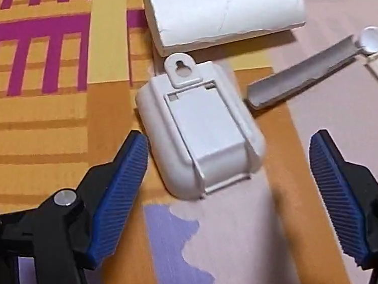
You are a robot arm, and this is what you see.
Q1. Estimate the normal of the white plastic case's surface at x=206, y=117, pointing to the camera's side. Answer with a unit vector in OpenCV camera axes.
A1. (0.05, -0.39, -0.92)

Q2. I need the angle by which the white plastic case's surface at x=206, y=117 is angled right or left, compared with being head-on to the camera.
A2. right by 7°

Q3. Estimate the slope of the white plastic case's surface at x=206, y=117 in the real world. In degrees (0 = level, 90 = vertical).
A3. 1°

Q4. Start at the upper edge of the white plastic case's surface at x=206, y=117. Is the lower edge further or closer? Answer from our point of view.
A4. closer

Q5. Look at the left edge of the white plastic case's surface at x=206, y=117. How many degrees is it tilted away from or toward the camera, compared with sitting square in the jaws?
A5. toward by 9°

